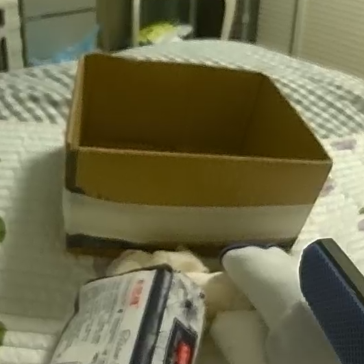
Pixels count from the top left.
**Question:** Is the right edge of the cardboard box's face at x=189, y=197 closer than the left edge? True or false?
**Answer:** False

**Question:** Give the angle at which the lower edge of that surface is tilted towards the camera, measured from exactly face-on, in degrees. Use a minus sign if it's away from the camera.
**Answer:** -38

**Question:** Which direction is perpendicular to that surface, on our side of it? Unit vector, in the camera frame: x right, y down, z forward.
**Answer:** (0.20, 0.58, -0.79)

